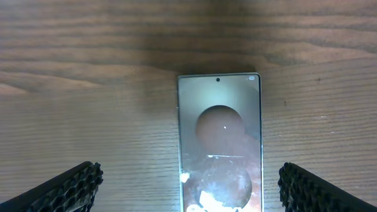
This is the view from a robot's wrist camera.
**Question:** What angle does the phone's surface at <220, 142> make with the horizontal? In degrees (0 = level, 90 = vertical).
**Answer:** 2°

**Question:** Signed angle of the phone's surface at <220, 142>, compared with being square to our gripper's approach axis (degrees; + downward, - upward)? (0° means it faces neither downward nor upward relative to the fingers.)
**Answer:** -25

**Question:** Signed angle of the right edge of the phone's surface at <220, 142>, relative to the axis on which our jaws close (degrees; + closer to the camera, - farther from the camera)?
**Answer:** 4

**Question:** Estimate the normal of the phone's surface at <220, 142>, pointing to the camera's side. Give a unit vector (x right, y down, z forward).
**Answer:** [-0.08, 0.03, -1.00]

